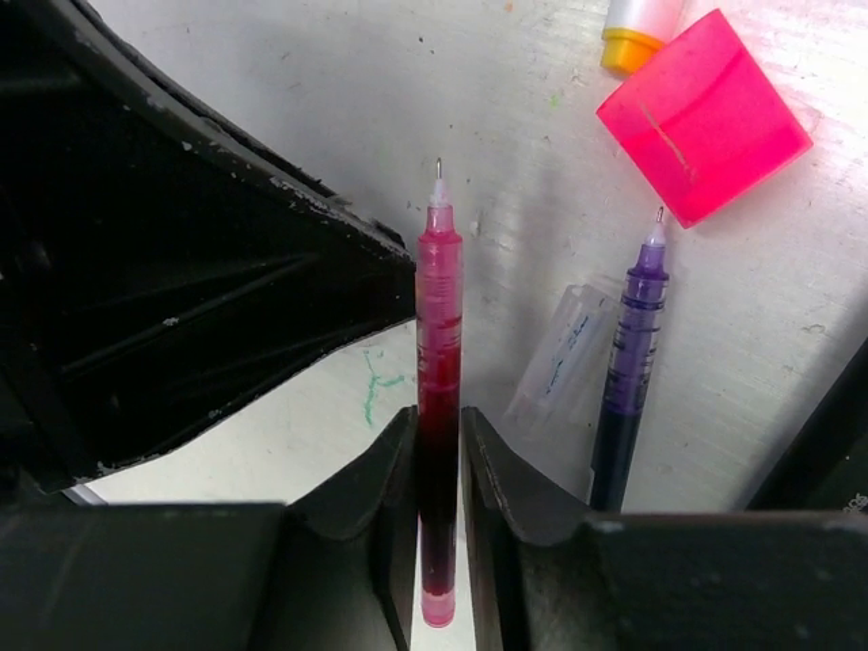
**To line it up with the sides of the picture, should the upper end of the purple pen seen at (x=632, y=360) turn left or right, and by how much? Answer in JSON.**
{"turn": "left", "degrees": 11}

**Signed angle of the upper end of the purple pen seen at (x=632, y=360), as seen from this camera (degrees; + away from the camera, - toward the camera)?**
-21

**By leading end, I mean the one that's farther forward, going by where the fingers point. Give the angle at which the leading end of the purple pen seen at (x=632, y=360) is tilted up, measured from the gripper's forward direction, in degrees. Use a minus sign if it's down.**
60

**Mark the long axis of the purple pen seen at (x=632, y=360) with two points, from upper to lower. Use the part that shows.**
(x=662, y=208) and (x=601, y=510)

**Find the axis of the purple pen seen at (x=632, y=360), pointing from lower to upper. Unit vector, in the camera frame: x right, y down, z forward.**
[0.06, -0.94, -0.33]

